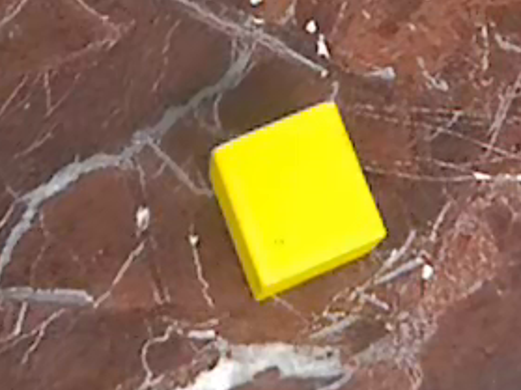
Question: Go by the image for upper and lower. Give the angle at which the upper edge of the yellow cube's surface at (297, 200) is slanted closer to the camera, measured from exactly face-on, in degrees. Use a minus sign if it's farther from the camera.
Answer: -8

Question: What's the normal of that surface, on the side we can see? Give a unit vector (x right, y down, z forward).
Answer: x=0.01, y=-0.15, z=-0.99

